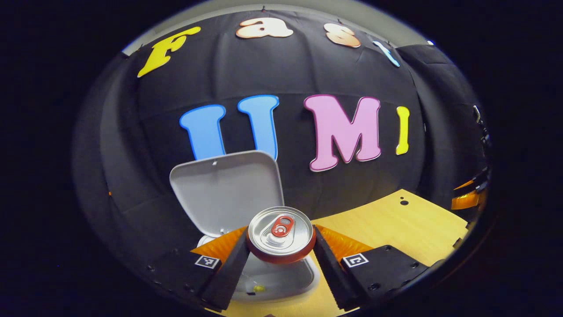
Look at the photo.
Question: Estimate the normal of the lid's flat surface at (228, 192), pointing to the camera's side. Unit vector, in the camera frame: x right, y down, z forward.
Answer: x=0.22, y=0.31, z=-0.92

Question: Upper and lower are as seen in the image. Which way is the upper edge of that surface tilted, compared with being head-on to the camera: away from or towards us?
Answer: towards

